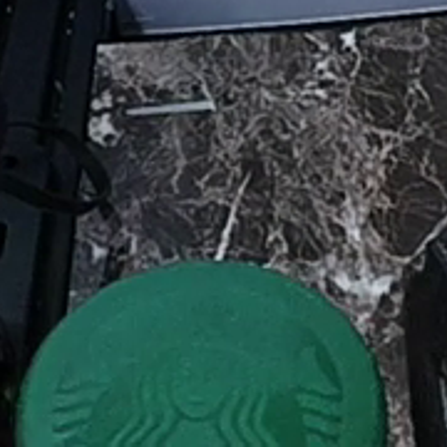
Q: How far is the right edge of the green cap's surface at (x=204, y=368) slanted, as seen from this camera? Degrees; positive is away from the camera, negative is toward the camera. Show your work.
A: Normal (right, down, forward): (-0.01, -0.45, -0.89)
Result: -1
